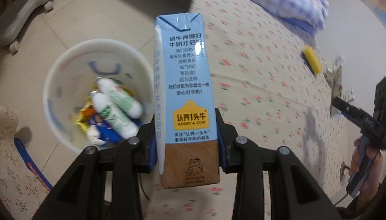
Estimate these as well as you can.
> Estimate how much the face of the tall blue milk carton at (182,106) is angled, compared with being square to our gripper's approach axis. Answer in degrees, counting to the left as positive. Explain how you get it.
Normal (right, down, forward): x=0.05, y=-0.03, z=-1.00
Fingers: x=-0.05, y=-0.48, z=0.88
Result: 0
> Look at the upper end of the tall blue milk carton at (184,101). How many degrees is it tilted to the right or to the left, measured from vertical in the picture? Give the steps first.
Ends: upper (181,13); lower (188,188)
Result: left by 2 degrees
